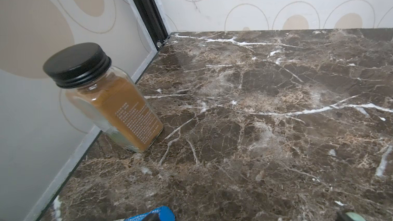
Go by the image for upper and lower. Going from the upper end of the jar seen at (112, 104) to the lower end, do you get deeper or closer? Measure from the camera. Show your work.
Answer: Ends: lower (150, 145); upper (62, 49)
Axis, upper to lower (right, down, forward): [0.32, 0.69, 0.65]
Result: Deeper.
